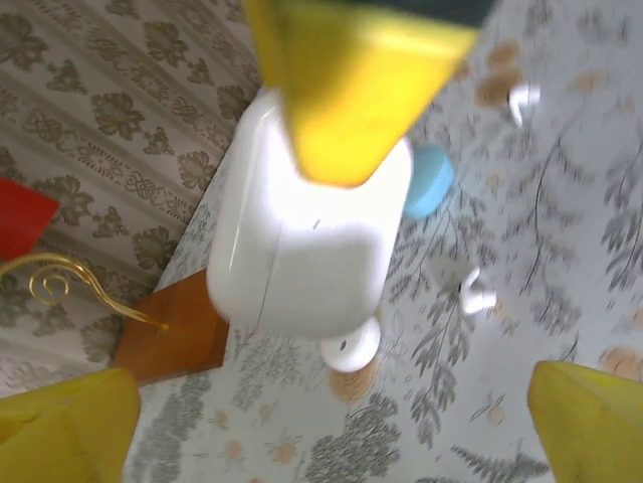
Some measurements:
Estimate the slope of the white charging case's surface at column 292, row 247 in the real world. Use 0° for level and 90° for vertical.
64 deg

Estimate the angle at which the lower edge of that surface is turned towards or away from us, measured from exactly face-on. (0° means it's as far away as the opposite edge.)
9 deg away from us

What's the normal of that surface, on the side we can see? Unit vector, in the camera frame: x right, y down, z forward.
(0.16, 0.14, -0.98)

